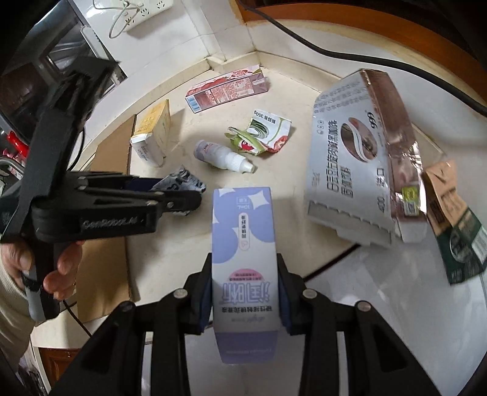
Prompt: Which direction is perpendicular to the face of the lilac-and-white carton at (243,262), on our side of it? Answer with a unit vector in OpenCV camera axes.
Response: (-0.05, -0.42, -0.91)

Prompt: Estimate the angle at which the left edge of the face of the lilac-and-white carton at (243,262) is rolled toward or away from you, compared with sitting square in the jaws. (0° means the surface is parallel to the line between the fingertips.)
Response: 3° away

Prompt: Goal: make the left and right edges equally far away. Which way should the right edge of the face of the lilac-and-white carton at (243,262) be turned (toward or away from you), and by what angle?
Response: turn it 3° away from me

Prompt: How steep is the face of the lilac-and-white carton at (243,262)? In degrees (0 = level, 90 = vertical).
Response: 15°

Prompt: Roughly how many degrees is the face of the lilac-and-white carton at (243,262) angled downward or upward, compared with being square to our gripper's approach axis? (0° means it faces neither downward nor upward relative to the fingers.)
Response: 36° up

